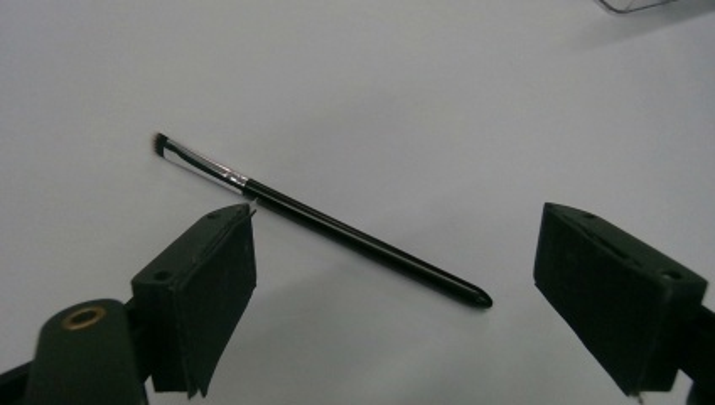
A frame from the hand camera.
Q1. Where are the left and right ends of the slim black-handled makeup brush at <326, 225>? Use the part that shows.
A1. <153, 140> and <491, 305>

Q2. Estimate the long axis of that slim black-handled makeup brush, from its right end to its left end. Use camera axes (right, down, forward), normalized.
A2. x=-0.89, y=-0.41, z=0.21

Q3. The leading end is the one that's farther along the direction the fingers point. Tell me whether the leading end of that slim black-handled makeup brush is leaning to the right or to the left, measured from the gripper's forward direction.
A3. Left

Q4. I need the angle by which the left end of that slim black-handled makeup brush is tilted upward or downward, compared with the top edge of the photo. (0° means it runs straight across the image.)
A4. Up by 26 degrees

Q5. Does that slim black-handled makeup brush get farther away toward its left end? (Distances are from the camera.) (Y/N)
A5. Y

